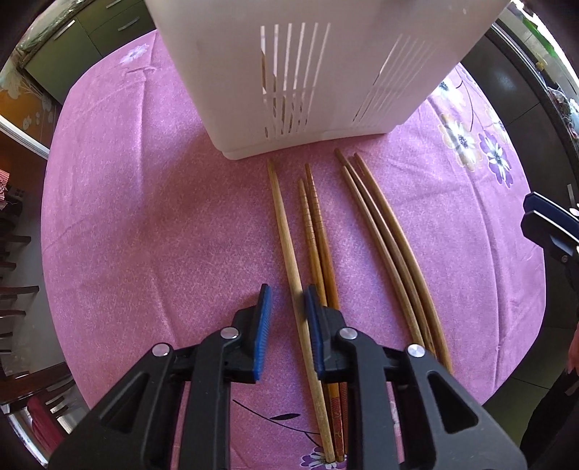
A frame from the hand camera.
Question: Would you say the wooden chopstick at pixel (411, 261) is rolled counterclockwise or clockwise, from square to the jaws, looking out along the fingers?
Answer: Counterclockwise.

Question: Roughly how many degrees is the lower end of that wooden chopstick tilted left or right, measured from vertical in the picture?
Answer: Right by 23 degrees.

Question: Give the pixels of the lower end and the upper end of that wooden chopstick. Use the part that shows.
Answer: (448, 374) and (353, 154)

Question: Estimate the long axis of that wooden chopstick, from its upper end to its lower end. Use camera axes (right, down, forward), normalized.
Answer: [0.46, 0.88, -0.10]

